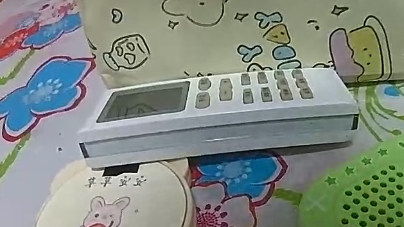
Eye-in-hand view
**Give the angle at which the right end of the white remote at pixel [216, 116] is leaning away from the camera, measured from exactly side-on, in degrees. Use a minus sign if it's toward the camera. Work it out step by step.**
Ends: right [357, 101]; left [78, 140]
Axis, left to right (right, down, forward): [0.99, -0.14, -0.06]
Result: -2

